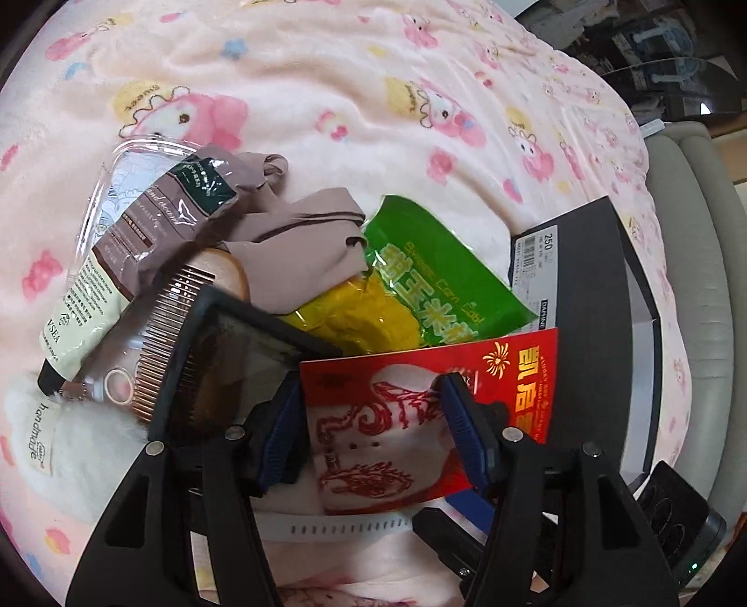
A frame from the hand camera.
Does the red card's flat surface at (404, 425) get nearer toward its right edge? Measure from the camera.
no
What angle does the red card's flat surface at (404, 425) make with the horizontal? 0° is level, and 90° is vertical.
16°
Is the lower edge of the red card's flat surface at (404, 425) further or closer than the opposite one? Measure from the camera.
further
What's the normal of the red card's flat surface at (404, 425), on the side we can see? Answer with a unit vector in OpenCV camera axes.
x=0.24, y=0.07, z=-0.97
